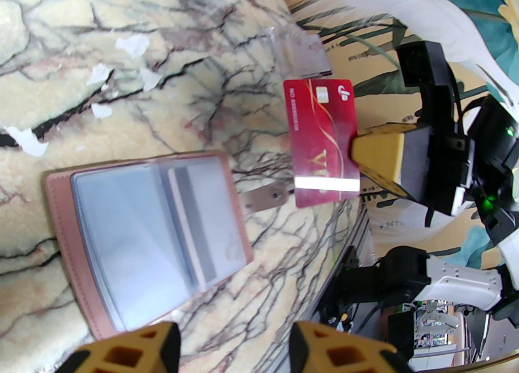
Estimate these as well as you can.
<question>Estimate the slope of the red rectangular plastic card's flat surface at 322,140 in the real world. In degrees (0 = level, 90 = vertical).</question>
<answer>46°</answer>
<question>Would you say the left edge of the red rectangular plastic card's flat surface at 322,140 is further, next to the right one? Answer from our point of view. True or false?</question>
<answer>false</answer>
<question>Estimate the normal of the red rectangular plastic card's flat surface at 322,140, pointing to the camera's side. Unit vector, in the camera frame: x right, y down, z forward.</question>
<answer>x=0.25, y=0.18, z=-0.95</answer>
